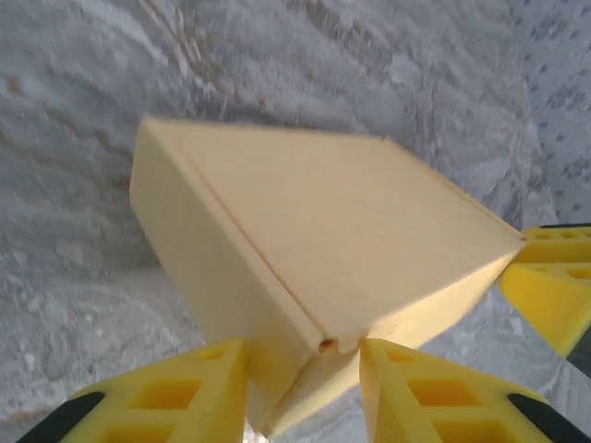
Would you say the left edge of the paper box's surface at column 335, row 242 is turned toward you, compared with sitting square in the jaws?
Yep
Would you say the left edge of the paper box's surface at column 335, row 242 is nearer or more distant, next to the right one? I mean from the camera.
Nearer
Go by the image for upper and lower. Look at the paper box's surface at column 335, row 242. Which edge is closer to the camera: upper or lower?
Lower
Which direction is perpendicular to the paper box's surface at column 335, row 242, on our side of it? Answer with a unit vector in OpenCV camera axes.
[0.39, -0.74, -0.56]
